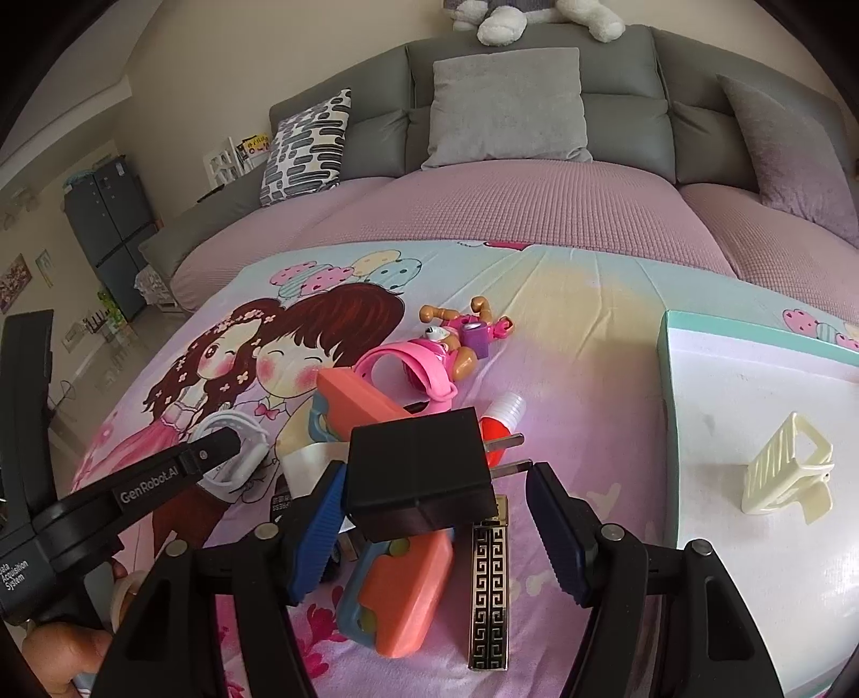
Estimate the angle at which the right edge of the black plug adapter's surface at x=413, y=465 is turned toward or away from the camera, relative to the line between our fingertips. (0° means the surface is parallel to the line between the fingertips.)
Toward by 9 degrees
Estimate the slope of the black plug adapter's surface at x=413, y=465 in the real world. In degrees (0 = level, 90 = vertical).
4 degrees
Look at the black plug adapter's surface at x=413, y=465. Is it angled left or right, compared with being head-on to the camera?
Left
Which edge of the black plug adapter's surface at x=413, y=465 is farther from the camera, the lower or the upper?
Upper
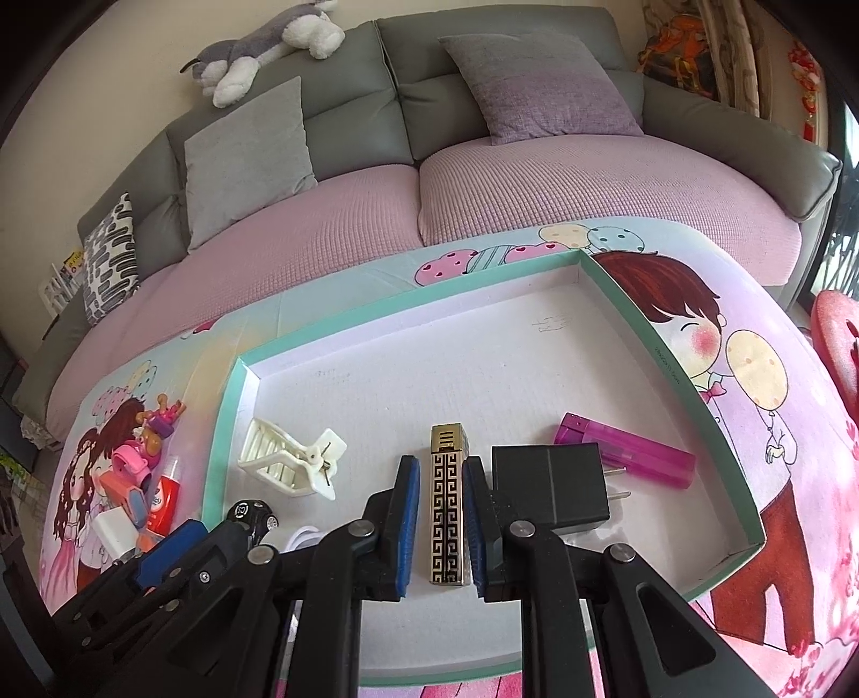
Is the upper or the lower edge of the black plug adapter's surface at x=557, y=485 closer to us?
Lower
